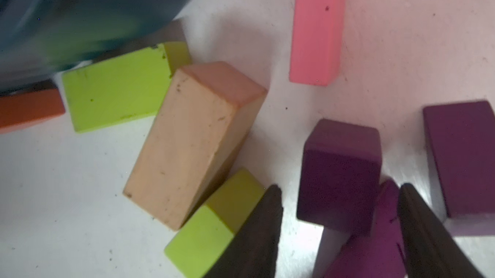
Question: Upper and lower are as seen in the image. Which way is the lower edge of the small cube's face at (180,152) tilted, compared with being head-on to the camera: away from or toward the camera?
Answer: away

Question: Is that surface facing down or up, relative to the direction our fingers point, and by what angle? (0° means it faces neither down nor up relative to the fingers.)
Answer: 22° up

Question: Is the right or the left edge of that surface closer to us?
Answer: right

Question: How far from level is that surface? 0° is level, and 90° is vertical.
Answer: 1°

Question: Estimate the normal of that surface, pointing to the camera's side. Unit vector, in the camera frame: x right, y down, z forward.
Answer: [-0.47, 0.34, -0.82]

